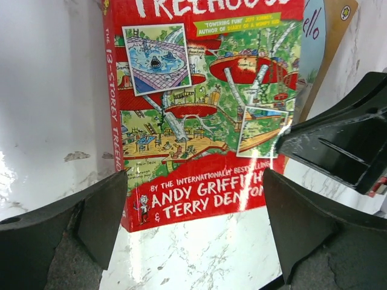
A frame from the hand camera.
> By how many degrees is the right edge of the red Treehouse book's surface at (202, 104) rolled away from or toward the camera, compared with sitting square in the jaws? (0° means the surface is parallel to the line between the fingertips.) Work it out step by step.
Normal (right, down, forward): [0.34, 0.28, -0.90]
Line between the fingertips: [1.00, -0.01, -0.02]
Result: 21° away
